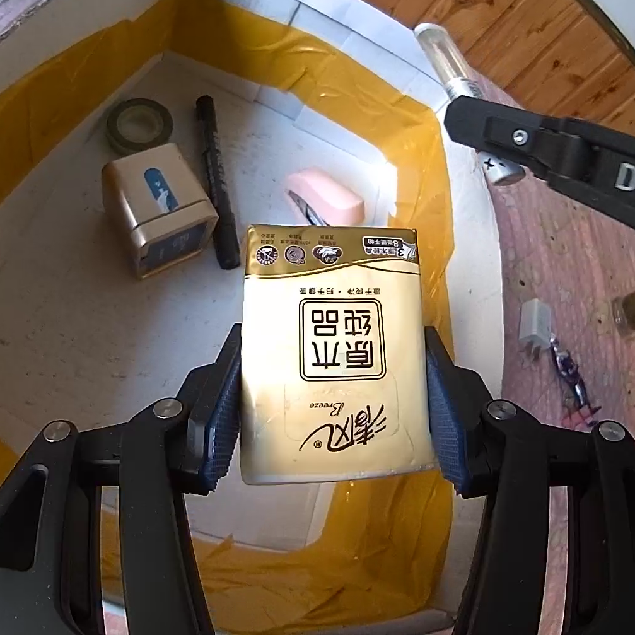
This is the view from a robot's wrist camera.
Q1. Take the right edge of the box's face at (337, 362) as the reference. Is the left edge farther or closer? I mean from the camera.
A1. closer

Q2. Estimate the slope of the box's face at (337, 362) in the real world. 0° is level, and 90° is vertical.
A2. 19 degrees

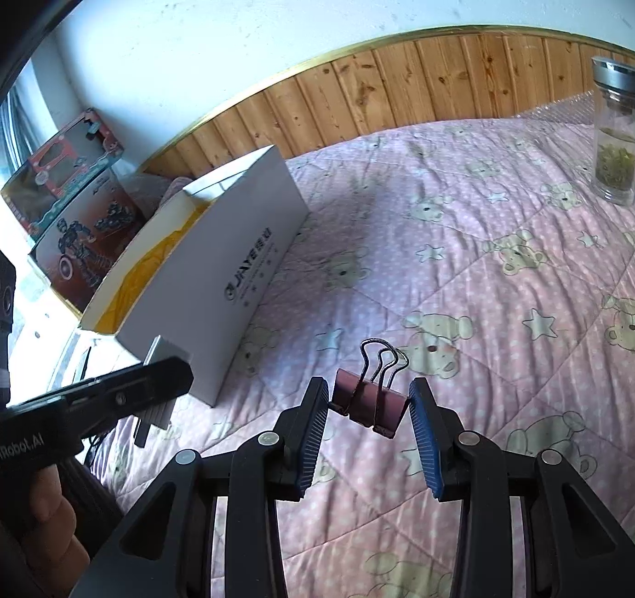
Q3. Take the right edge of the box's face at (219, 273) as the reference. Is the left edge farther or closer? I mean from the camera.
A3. closer

